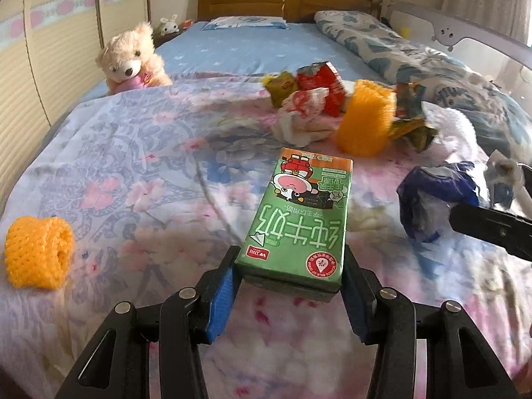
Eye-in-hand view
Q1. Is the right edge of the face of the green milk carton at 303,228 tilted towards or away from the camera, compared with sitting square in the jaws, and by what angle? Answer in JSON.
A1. {"direction": "away", "degrees": 1}

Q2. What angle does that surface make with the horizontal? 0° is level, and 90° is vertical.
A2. 3°

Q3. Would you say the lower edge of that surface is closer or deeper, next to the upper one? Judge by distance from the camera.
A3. Closer

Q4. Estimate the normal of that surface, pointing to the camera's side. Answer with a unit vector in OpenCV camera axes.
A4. (-0.04, -0.63, -0.77)

